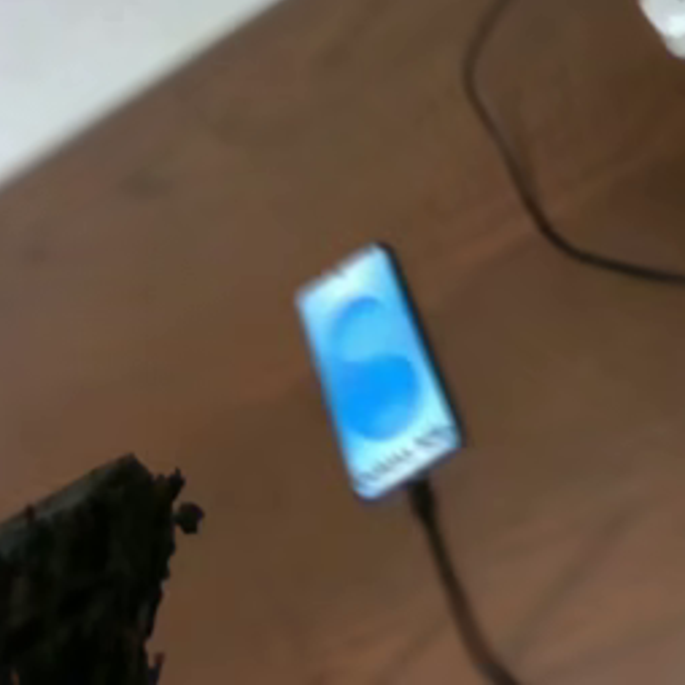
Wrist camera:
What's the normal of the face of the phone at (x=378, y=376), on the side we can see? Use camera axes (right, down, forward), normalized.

x=-0.58, y=-0.26, z=-0.77

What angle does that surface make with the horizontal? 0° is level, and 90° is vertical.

2°.

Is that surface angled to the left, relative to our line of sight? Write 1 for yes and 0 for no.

1

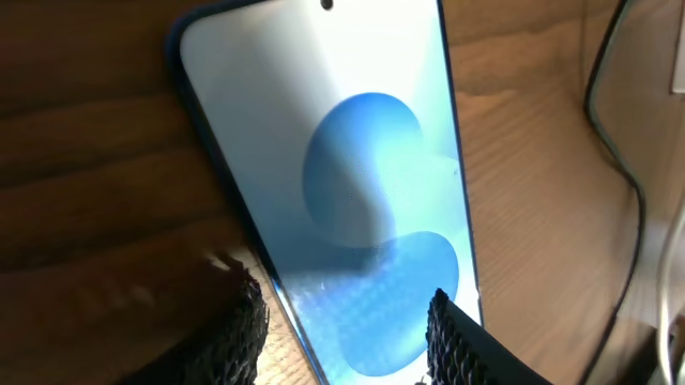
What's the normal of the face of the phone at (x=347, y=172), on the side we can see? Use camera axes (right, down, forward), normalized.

x=0.55, y=0.22, z=-0.80

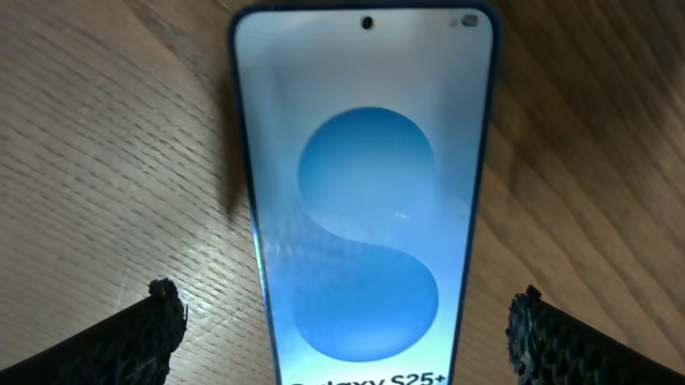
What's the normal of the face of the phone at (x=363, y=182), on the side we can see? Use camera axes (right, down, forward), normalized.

x=0.10, y=0.37, z=-0.92

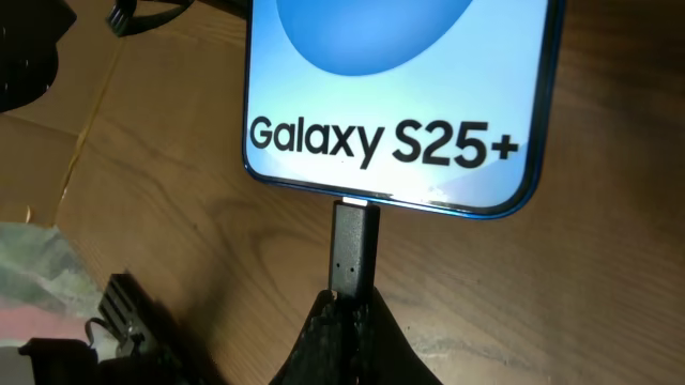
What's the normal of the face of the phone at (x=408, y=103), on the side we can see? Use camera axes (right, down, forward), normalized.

x=-0.41, y=0.09, z=-0.91

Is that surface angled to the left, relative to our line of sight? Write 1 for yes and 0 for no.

1

